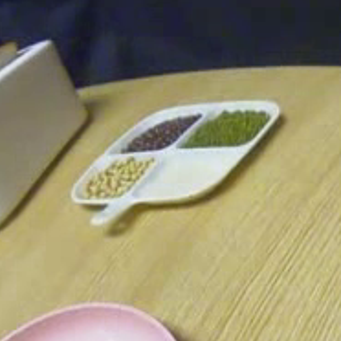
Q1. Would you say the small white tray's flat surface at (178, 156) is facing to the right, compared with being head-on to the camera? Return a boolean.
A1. false

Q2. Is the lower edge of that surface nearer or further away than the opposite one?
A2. nearer

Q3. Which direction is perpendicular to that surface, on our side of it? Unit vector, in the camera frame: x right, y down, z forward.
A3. x=-0.35, y=-0.76, z=-0.55

